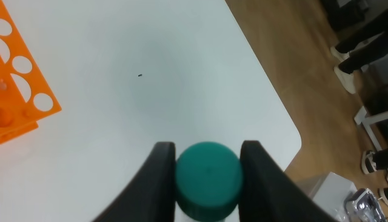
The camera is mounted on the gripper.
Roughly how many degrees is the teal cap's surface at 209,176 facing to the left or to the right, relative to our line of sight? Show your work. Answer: Normal (right, down, forward): x=0.01, y=-0.60, z=-0.80
Result: to the right by 3 degrees
